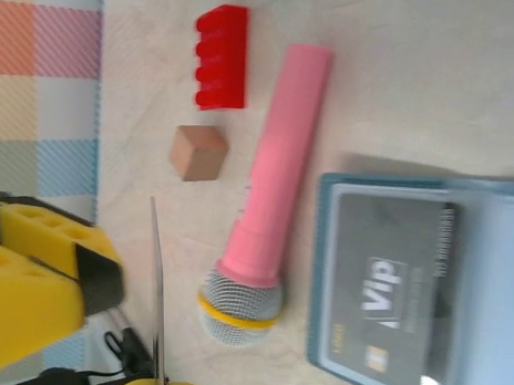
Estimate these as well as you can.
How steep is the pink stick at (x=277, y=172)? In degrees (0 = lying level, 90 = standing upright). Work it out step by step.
Ends: upper (x=315, y=46); lower (x=243, y=284)
Axis, lower to upper (right, down, forward): x=0.26, y=-0.95, z=-0.17
Up: x=-0.80, y=0.04, z=-0.60
Result: 8°

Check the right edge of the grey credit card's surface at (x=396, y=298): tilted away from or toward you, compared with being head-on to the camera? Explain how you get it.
Normal (right, down, forward): x=-0.70, y=0.05, z=-0.71
Result: toward

